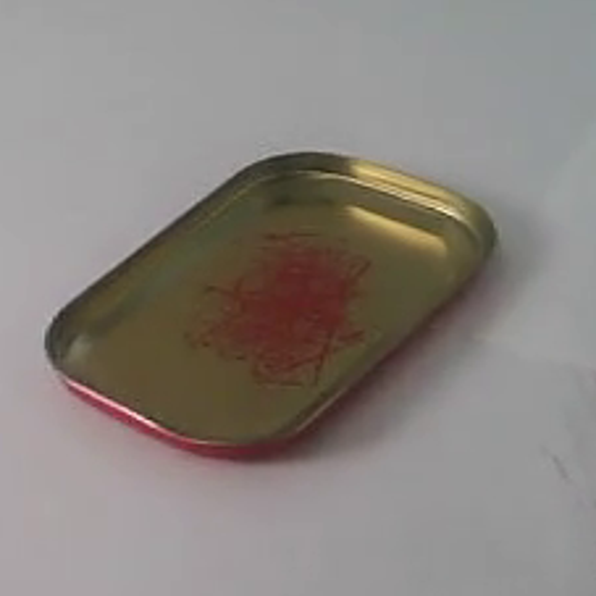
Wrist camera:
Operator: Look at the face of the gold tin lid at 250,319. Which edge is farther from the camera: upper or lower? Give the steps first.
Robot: Normal (right, down, forward): (0.03, -0.81, -0.59)
Result: upper
